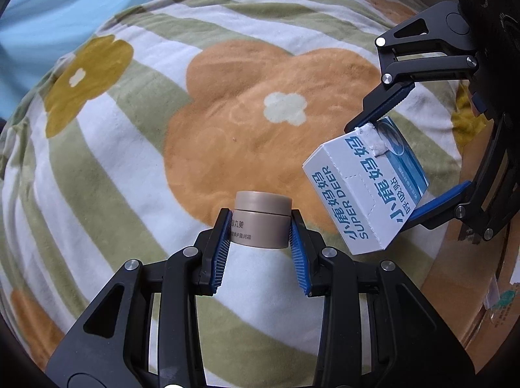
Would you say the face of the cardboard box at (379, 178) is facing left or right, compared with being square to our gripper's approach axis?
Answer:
Right
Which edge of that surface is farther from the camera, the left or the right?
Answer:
Right
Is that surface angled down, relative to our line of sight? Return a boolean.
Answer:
False
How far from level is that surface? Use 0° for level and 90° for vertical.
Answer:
15 degrees
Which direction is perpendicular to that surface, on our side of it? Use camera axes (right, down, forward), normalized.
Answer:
(0.23, -0.29, -0.93)
